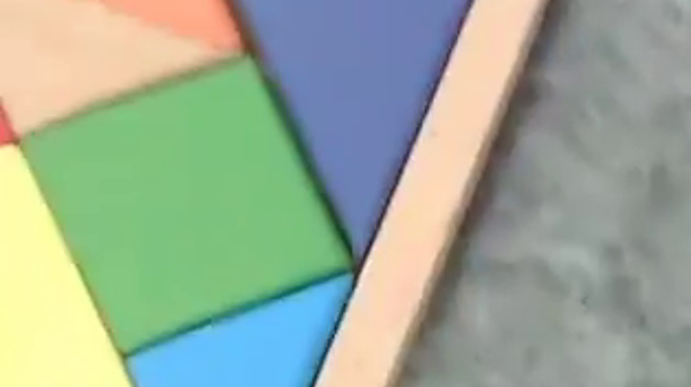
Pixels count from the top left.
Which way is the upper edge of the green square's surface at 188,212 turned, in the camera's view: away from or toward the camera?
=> away
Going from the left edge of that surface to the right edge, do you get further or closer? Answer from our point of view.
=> closer
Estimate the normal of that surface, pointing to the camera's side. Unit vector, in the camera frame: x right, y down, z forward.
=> (-0.19, -0.28, -0.94)
